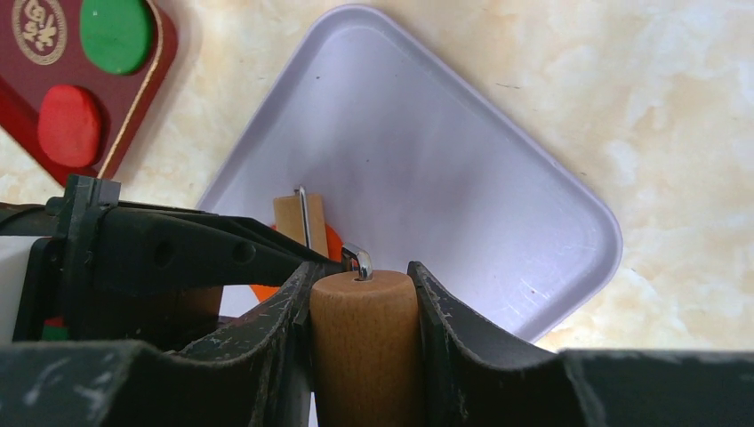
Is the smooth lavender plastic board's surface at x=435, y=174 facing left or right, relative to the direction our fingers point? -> Left
